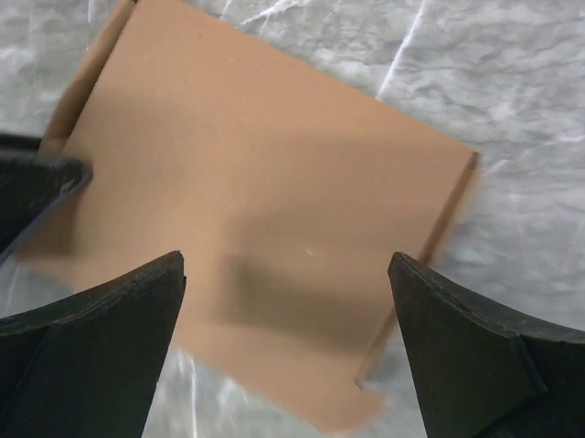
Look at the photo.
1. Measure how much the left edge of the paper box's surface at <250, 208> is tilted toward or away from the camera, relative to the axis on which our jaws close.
2 degrees away
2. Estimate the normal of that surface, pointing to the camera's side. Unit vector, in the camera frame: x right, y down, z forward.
[-0.07, 0.02, -1.00]
